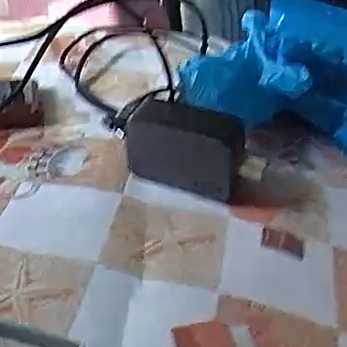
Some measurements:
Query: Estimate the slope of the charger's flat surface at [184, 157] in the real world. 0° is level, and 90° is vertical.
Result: 86 degrees
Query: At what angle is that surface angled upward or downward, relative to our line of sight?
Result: 24 degrees downward
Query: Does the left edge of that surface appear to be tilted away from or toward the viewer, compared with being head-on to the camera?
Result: Away from the viewer
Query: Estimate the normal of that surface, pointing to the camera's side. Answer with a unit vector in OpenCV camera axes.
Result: [-0.33, 0.41, -0.85]
